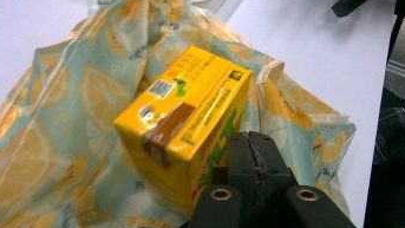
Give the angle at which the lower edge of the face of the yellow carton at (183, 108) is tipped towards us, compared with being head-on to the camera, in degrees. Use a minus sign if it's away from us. 39
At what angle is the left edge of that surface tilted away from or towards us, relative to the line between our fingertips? Towards by 7 degrees.
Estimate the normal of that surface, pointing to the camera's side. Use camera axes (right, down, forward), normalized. [0.05, -0.61, -0.79]
